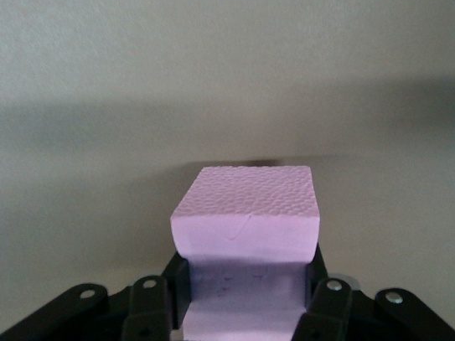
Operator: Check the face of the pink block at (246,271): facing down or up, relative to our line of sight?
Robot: down
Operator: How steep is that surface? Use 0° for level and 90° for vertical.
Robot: 7°
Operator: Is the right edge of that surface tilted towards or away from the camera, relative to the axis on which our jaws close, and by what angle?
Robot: 2° towards
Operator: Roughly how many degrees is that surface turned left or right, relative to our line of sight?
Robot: 7° left
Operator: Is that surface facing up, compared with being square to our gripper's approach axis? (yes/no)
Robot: no
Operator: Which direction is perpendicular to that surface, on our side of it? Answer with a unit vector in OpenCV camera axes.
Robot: (-0.16, 0.32, -0.93)
